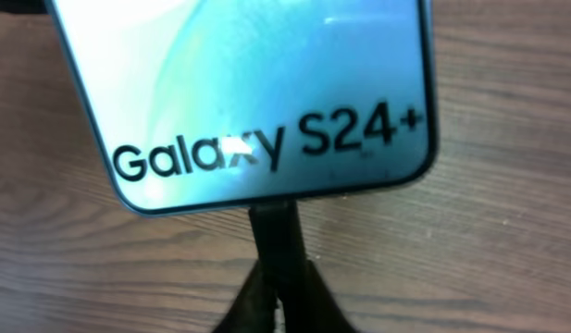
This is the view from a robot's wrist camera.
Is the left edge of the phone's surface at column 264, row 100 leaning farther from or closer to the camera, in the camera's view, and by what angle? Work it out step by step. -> Normal (right, down, forward): [-0.17, 0.26, -0.95]
Result: 13 deg farther.
